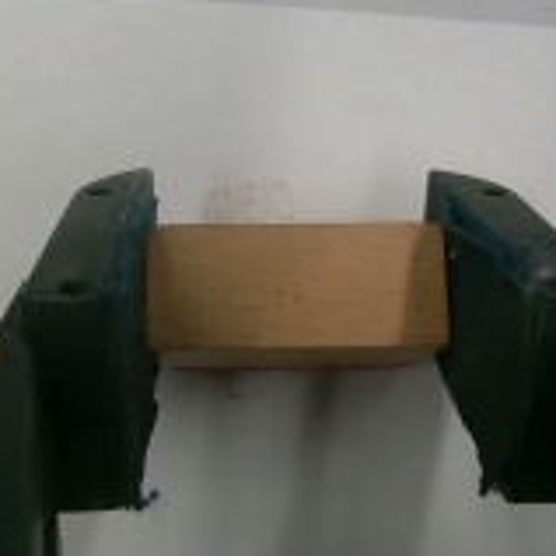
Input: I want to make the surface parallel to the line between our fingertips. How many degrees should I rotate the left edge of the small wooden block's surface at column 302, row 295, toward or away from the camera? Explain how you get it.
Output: Normal (right, down, forward): x=0.07, y=-0.27, z=-0.96
Line between the fingertips: x=1.00, y=0.00, z=0.03
Result: Turn it away from the camera by 2 degrees.
